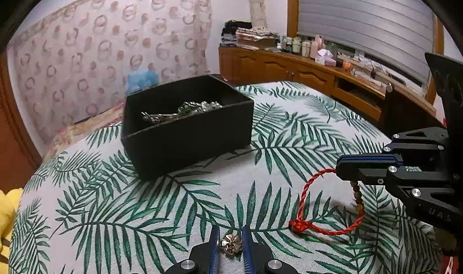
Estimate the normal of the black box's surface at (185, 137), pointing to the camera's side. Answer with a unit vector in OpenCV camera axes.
(0.46, 0.53, -0.72)
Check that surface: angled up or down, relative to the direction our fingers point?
down
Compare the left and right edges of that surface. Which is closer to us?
left
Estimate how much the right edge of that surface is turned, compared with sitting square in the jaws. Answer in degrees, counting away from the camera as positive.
27
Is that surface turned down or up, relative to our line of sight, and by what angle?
down by 32 deg
